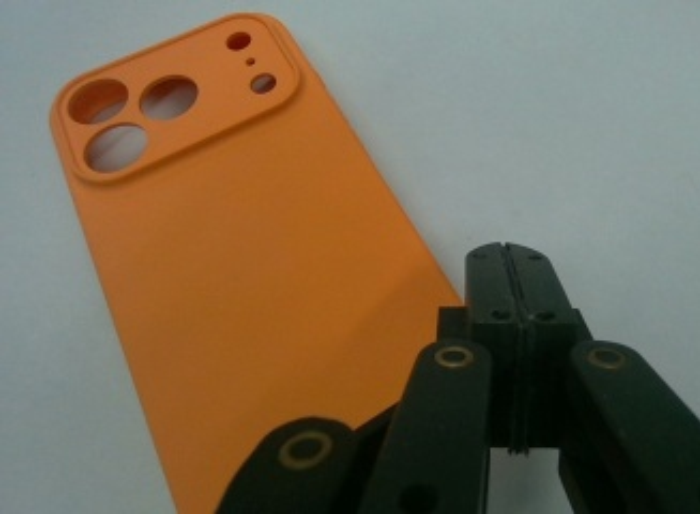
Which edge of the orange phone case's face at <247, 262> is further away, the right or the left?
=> Left
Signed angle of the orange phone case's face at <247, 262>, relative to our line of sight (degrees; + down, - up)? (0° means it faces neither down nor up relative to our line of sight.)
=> -21
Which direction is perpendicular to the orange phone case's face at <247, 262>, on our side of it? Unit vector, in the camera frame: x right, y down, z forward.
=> x=-0.22, y=-0.34, z=-0.91
